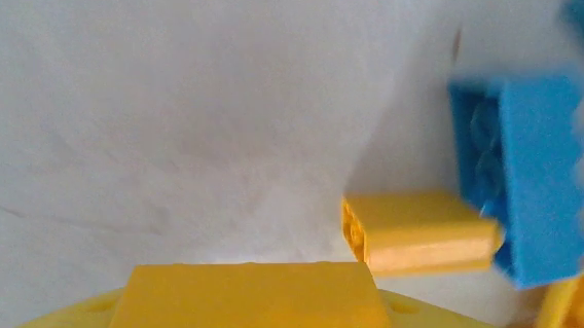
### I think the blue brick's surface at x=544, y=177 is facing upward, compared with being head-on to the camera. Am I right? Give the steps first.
Normal (right, down, forward): (0.10, 0.24, -0.96)
Result: no

